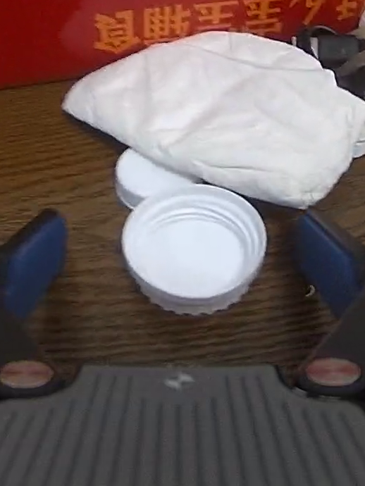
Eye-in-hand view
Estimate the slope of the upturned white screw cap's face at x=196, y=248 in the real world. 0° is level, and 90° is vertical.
19°
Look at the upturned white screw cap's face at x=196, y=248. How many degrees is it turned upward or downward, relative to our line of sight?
upward by 17°
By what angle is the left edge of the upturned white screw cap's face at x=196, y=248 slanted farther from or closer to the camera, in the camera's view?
closer to the camera by 1°
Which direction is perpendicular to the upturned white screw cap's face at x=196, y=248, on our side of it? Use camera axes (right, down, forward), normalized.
[-0.01, -0.30, -0.95]
